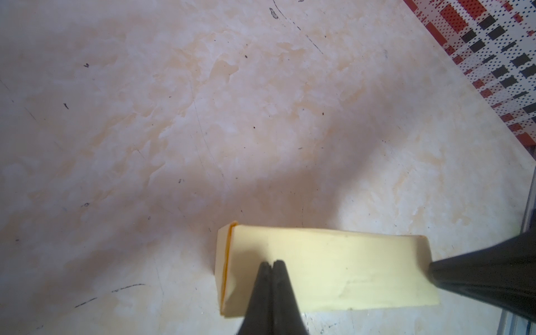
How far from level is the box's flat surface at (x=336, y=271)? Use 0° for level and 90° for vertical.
1°
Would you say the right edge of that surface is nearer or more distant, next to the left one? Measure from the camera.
more distant
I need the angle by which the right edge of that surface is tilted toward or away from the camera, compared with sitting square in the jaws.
away from the camera by 17°
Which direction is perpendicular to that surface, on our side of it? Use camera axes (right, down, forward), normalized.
[0.28, -0.27, -0.92]
